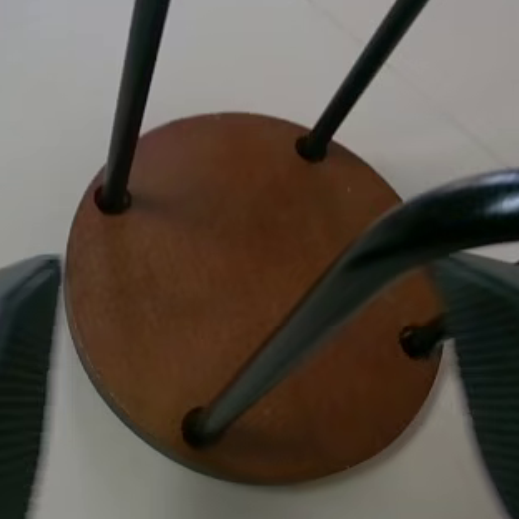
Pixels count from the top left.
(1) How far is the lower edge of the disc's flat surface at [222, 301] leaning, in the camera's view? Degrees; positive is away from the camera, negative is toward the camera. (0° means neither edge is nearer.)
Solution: -22
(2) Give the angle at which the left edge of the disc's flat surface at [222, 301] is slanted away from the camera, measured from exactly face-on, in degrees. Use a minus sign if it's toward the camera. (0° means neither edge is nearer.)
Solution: -15
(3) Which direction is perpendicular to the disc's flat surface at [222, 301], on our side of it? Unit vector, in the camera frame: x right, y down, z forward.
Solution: [0.29, -0.42, -0.86]
